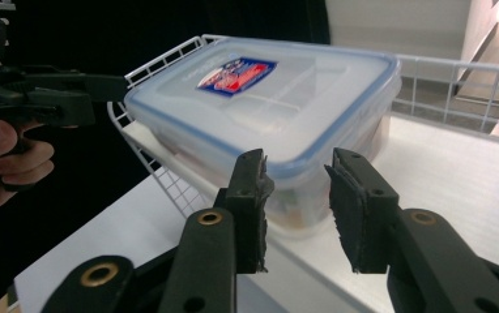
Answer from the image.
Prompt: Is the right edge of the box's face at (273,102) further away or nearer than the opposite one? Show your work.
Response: Normal (right, down, forward): [-0.29, -0.70, -0.65]
Result: Nearer

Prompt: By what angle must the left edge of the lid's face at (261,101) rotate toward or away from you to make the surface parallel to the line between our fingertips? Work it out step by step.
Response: Normal (right, down, forward): [-0.29, -0.70, -0.65]
Line between the fingertips: [1.00, 0.01, -0.08]
Result: Turn it toward me by 14 degrees

